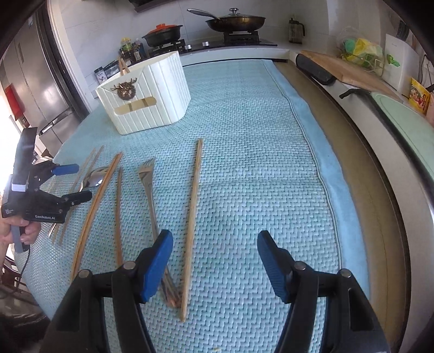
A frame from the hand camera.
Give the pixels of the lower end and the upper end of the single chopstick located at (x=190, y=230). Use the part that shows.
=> (x=184, y=322) and (x=201, y=138)
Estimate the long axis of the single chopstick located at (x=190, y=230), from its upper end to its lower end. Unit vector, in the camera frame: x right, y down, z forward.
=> [-0.02, 0.79, -0.62]
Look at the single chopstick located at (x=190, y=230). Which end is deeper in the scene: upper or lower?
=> The upper end.
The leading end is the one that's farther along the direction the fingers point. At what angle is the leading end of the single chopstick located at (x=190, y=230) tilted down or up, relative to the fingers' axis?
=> 41° up.
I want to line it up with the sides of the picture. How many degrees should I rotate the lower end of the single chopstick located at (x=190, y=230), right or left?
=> Turn it 5° right.
